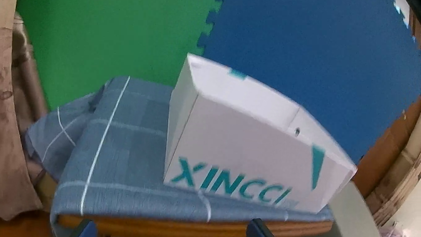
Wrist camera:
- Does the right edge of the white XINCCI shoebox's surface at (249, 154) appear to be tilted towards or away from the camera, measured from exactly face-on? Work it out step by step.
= Normal (right, down, forward): (0.11, 0.48, -0.87)
Result: Away from the camera
